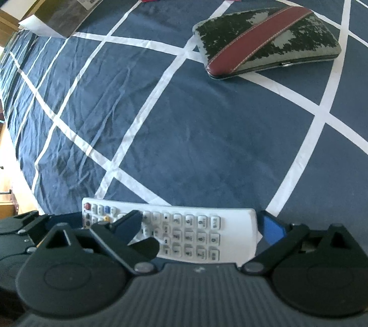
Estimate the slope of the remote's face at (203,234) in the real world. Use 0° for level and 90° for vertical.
1°
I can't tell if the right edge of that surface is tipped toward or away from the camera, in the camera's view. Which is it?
toward
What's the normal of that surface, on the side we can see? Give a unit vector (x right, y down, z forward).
(-0.32, -0.10, -0.94)
